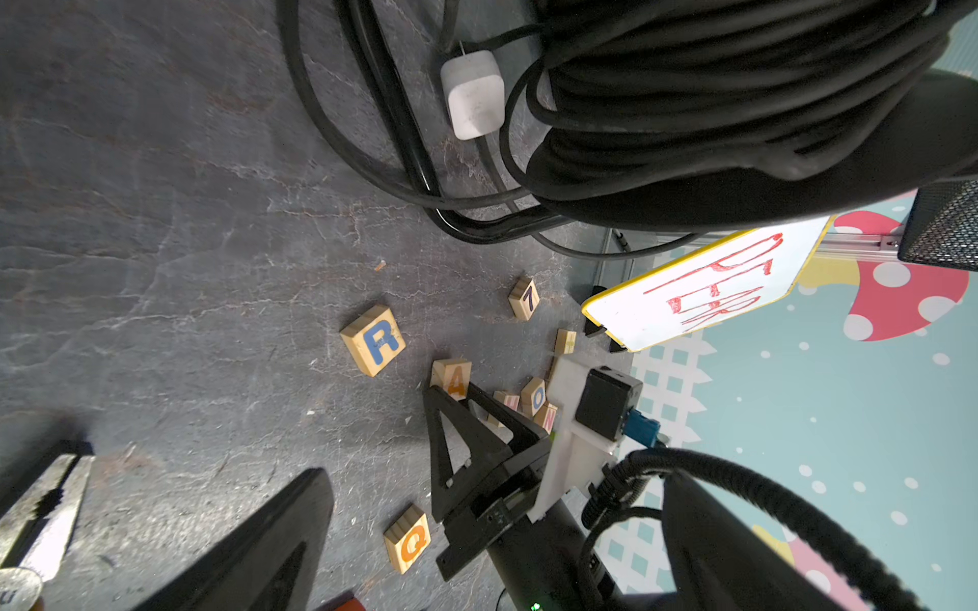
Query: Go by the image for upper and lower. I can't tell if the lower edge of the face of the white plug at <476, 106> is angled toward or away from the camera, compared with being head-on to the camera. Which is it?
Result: away from the camera
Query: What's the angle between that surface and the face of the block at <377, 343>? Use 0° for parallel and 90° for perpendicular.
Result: 59°
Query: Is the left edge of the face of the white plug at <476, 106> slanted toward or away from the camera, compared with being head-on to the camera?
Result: toward the camera
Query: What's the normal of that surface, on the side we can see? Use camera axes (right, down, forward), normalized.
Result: [0.25, 0.92, -0.29]
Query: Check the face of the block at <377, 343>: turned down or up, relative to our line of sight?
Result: down
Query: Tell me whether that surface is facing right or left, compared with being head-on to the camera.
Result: right
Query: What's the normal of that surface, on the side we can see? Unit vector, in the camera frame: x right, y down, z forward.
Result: [0.78, 0.15, -0.60]
